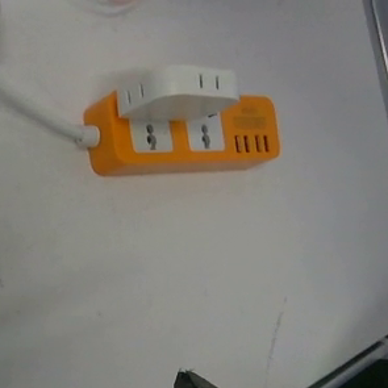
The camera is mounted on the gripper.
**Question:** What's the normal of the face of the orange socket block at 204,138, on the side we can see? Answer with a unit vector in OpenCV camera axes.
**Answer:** [0.68, -0.18, -0.72]

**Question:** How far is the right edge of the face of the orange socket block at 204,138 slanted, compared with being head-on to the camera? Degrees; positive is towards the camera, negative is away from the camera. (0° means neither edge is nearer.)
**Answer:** -45

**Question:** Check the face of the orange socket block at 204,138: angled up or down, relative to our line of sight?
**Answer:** up

